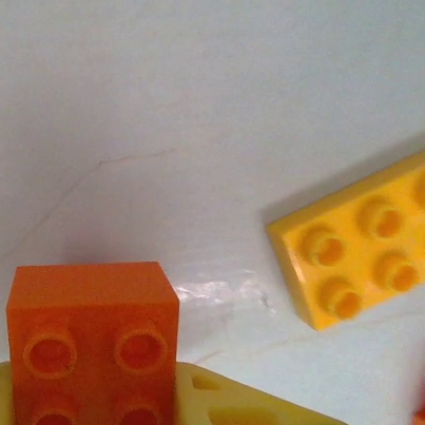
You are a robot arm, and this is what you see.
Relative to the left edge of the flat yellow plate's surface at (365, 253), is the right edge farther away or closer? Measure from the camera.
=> Farther away
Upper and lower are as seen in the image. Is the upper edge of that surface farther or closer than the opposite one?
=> Closer
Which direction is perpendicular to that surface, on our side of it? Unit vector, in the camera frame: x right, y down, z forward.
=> x=0.31, y=0.15, z=-0.94
